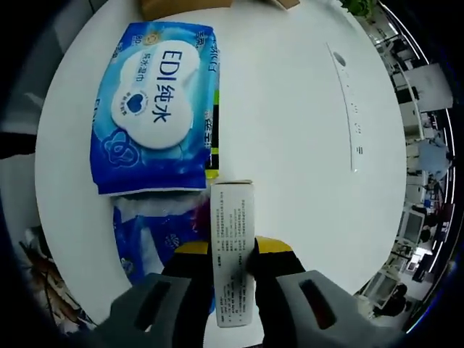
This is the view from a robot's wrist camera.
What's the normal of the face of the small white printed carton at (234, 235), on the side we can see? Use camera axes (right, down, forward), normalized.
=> x=0.11, y=-0.18, z=-0.98
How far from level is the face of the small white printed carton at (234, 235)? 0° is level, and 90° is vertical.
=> 14 deg
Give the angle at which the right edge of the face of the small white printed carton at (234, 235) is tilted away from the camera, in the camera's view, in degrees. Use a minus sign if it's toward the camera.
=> 7
